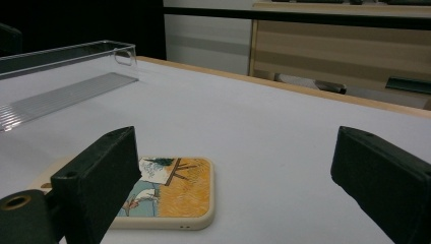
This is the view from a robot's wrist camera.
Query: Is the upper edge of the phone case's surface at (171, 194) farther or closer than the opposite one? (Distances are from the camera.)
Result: farther
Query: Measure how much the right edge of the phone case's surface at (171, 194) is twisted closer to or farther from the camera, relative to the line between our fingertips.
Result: 0°
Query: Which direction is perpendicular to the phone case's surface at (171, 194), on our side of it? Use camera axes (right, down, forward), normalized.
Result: (0.01, -0.86, -0.51)
